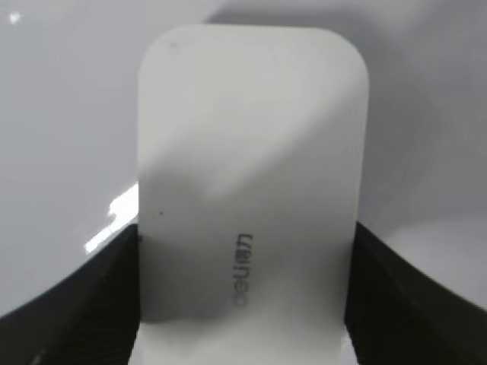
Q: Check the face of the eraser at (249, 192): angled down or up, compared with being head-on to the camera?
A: Down.
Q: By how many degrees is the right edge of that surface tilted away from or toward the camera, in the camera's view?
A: Toward by 1 degree.
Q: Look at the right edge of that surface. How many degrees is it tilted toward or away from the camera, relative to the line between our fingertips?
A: Toward by 3 degrees.
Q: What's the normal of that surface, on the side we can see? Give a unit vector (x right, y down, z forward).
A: (-0.03, 0.18, -0.98)
